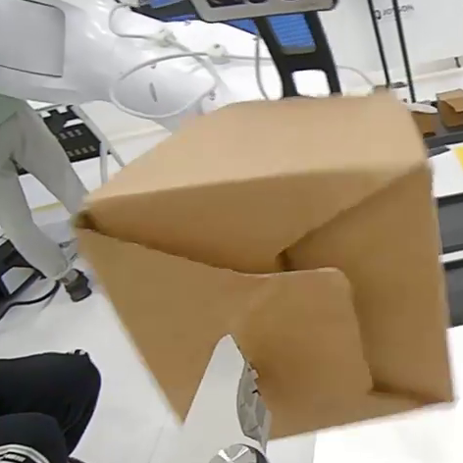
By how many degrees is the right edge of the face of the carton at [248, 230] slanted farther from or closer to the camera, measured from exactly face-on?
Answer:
Closer by 11 deg
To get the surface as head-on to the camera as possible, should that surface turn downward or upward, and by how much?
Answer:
Turn it up by 21 deg
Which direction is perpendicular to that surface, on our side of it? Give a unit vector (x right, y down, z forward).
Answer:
x=-0.21, y=0.36, z=-0.91
